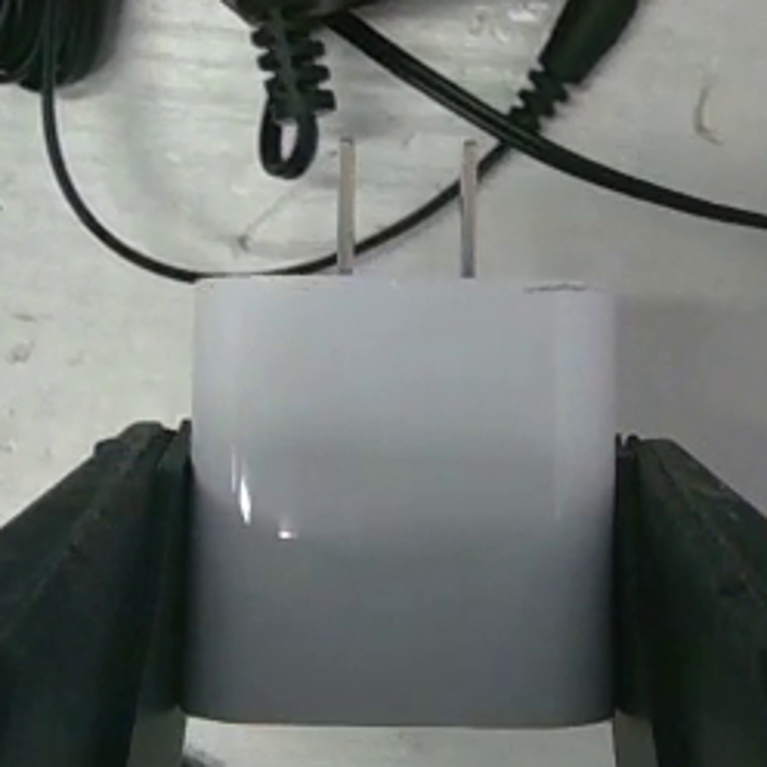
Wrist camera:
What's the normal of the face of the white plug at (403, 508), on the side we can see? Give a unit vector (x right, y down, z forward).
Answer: [-0.06, 0.01, -1.00]
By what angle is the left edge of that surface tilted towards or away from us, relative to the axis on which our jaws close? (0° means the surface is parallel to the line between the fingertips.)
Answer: Away by 2 deg
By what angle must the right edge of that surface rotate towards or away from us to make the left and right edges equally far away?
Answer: Turn it away from us by 2 deg
